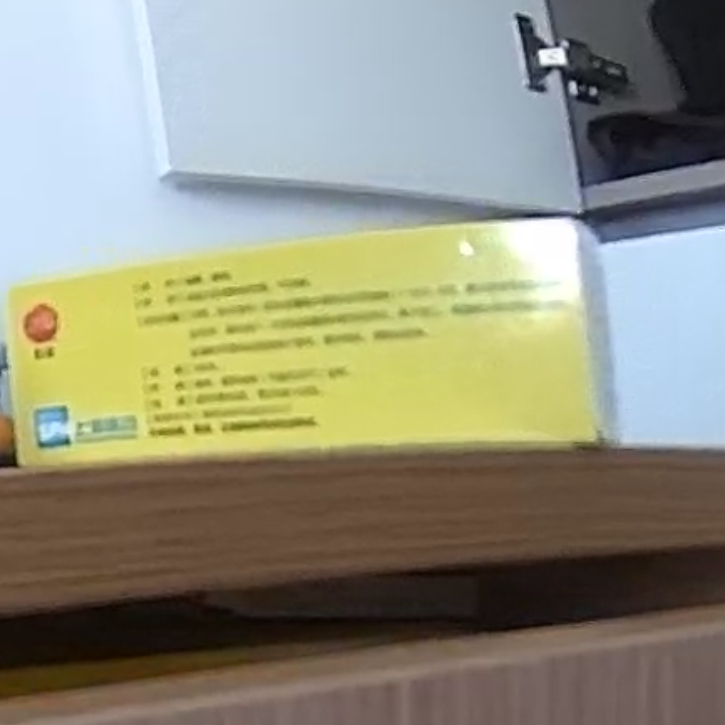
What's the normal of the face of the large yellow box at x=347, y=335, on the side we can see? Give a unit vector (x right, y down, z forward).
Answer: [-0.32, -0.04, -0.95]
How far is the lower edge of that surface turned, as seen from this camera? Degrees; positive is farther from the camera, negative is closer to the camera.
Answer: -3
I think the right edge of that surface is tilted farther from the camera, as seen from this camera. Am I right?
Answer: nope
